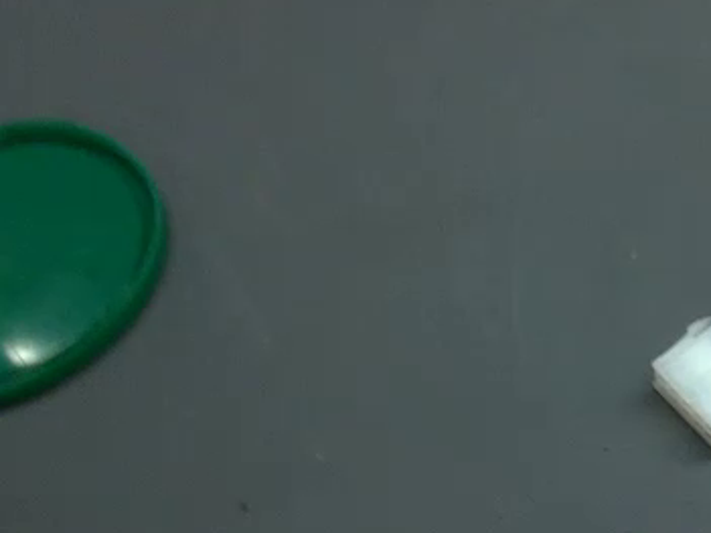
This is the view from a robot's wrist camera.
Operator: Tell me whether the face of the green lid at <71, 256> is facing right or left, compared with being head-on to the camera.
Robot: Left.
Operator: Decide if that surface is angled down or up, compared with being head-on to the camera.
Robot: Up.
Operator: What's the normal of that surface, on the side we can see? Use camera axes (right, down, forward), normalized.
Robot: x=-0.24, y=-0.55, z=-0.80
